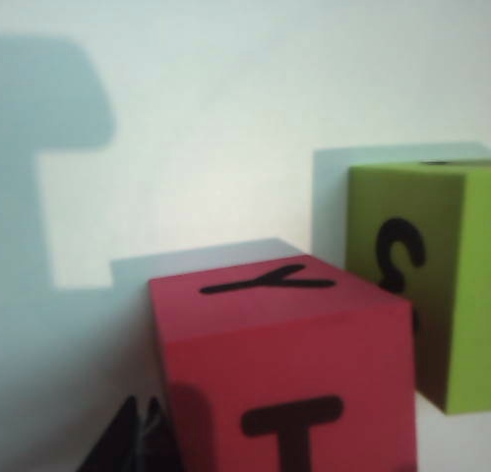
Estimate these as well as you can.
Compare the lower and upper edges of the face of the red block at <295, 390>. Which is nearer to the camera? the upper edge
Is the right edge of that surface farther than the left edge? yes
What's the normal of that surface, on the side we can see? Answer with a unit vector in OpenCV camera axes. (0.23, 0.13, -0.96)
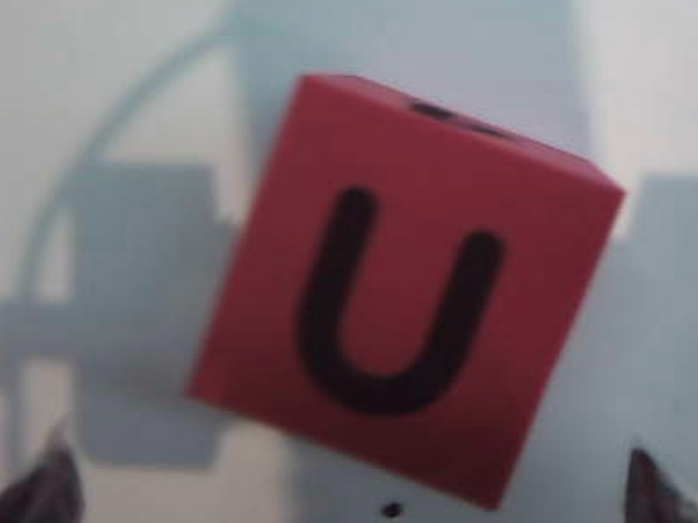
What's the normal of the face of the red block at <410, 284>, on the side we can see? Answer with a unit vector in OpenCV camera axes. (-0.17, 0.20, -0.96)
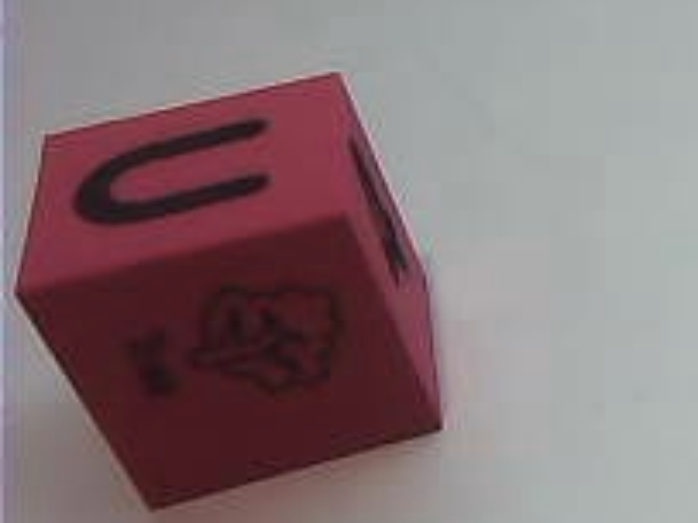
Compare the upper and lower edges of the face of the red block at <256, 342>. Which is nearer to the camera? the upper edge
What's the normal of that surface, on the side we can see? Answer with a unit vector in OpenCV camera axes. (0.01, 0.55, -0.83)
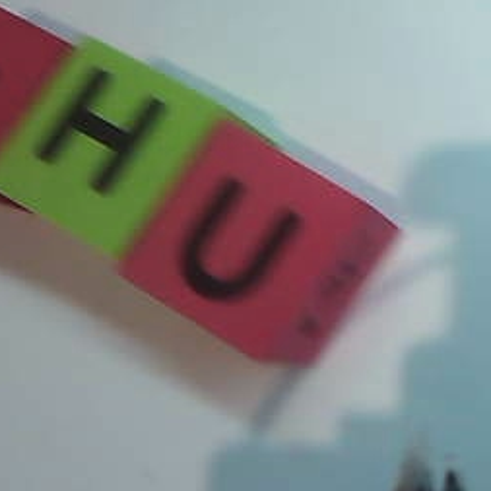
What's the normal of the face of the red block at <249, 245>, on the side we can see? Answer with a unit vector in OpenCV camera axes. (-0.36, -0.12, -0.93)
